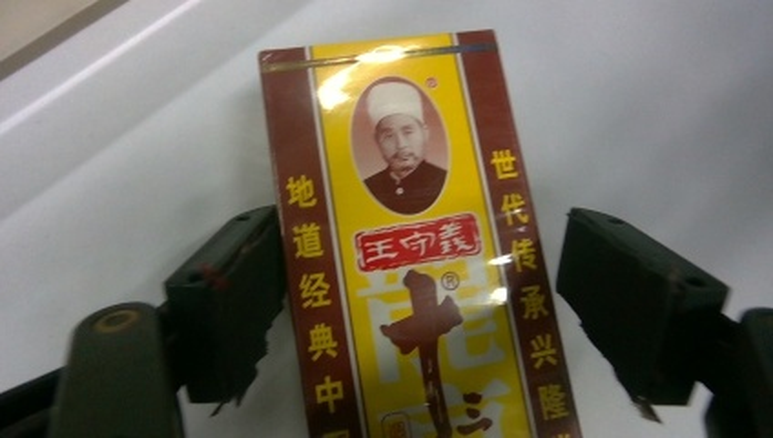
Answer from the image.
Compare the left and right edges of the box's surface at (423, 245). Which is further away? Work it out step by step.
Normal (right, down, forward): x=0.10, y=-0.15, z=-0.98
Result: right
